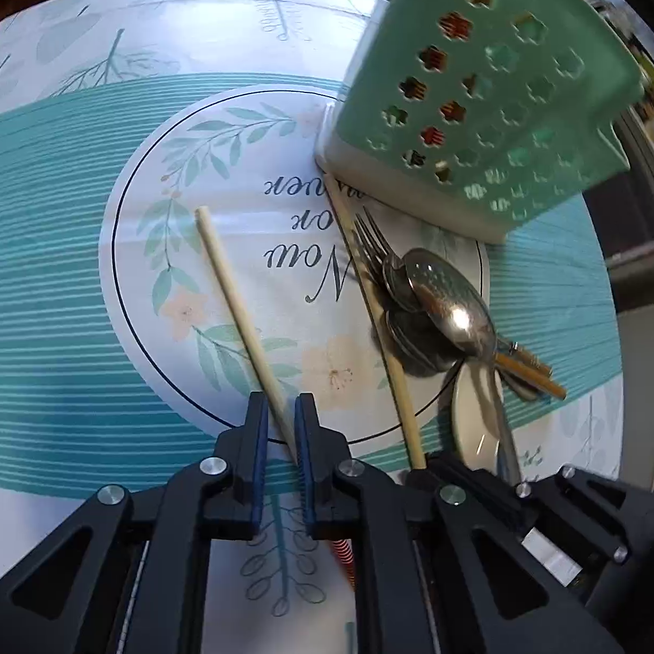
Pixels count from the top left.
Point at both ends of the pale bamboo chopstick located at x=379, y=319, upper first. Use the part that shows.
x=324, y=173 and x=418, y=469
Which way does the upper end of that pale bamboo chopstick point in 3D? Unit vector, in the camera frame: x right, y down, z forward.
[-0.29, -0.95, 0.08]
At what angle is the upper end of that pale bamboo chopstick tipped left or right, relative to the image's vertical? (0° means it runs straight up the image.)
18° left
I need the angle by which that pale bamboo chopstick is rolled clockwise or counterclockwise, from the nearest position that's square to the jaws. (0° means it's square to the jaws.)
18° counterclockwise
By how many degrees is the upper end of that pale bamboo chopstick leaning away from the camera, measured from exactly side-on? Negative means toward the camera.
4
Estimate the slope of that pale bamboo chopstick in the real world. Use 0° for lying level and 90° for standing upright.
1°
